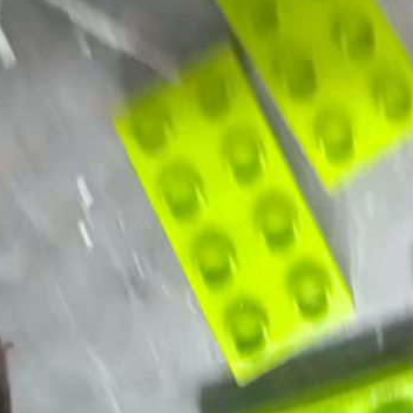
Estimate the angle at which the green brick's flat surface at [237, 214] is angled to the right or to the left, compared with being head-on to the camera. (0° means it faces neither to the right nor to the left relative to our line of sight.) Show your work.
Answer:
Normal (right, down, forward): [-0.10, 0.23, -0.97]
Result: 4° to the left
